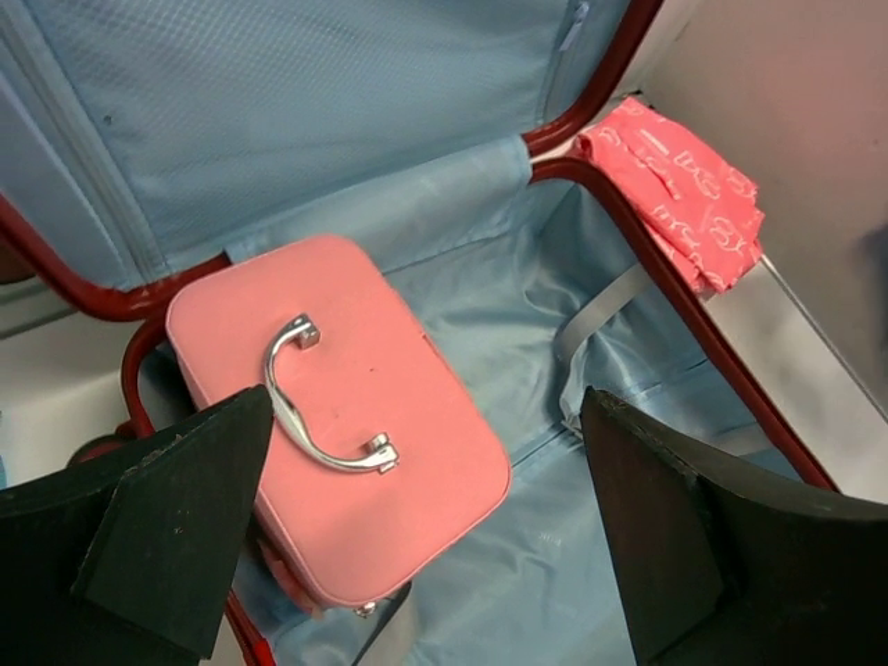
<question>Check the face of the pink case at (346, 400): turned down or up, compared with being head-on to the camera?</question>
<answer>Up</answer>
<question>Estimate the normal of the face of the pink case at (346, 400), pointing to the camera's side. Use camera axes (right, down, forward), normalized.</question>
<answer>x=0.27, y=-0.45, z=-0.85</answer>
